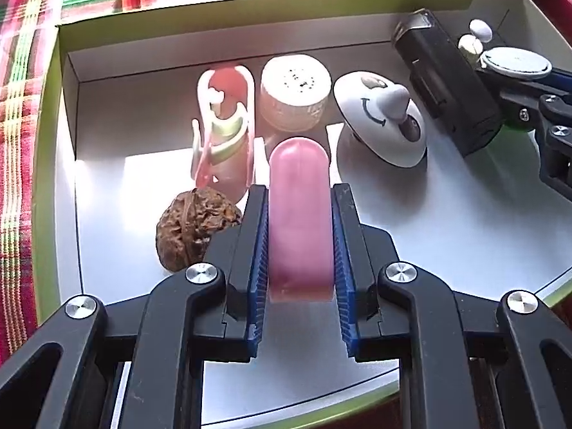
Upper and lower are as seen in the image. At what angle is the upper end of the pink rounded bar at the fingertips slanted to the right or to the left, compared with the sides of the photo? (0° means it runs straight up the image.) Left by 1°
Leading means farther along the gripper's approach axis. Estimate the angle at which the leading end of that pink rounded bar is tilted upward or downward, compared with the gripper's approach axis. Up by 42°
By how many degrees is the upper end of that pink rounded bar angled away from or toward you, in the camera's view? Away by 15°
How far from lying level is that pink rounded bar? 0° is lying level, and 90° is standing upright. 6°
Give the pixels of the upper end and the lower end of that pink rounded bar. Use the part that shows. <297, 138> and <300, 301>
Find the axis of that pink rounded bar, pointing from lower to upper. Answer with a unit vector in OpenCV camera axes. [-0.01, -0.96, 0.27]
